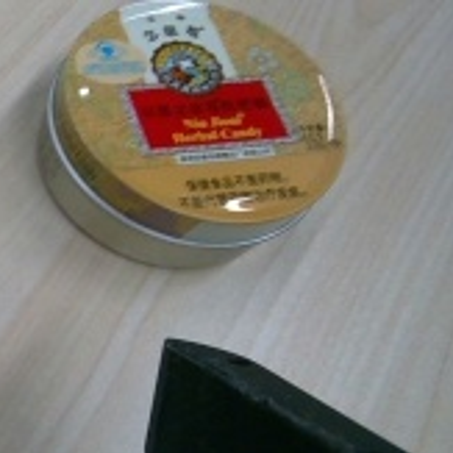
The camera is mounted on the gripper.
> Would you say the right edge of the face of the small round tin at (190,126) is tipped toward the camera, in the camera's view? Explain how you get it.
Normal (right, down, forward): (0.49, -0.50, -0.72)
Result: no
